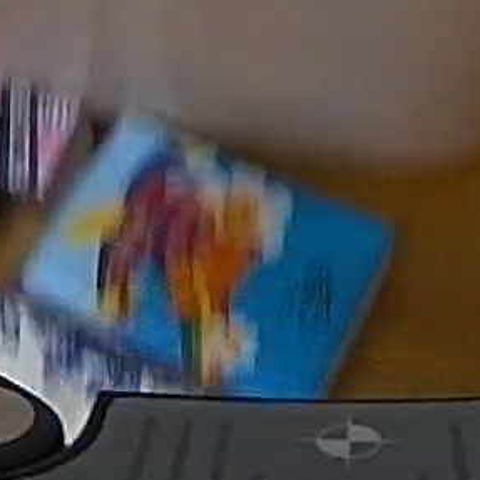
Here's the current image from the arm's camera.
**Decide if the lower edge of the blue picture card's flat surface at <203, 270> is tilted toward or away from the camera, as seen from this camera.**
toward

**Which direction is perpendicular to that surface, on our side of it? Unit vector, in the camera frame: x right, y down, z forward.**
(0.01, -0.42, -0.91)

